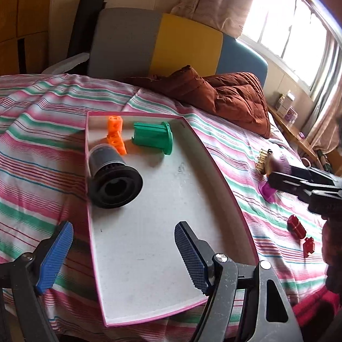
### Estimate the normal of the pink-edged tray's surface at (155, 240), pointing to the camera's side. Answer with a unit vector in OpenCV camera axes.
x=0.34, y=-0.64, z=-0.69

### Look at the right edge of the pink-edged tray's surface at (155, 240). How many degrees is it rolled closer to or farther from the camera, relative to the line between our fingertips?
6° farther.

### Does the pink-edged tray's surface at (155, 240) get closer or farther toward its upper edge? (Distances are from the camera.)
Farther.

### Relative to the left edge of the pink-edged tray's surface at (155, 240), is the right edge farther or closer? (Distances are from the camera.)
Farther.

